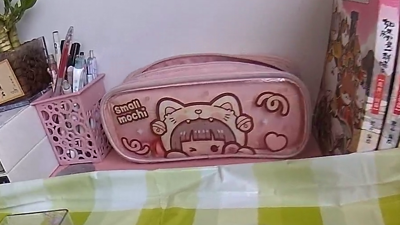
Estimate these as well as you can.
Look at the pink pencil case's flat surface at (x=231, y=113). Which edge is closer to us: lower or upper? the upper edge
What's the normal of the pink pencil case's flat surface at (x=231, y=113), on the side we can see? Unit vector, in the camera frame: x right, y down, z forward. [-0.07, 0.32, -0.94]
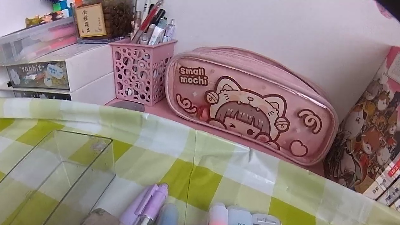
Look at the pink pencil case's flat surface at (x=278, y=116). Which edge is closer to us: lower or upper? the upper edge
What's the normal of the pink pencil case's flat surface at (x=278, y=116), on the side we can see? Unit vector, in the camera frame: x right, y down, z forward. [-0.24, 0.33, -0.91]
